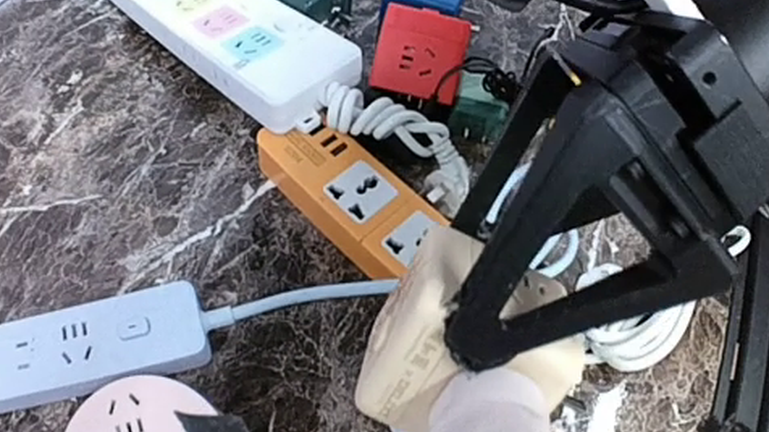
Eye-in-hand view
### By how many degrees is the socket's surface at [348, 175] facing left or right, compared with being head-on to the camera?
Right by 2 degrees

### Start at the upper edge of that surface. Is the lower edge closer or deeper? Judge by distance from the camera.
Closer

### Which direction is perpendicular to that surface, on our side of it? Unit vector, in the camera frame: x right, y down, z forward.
x=0.07, y=-0.51, z=-0.86

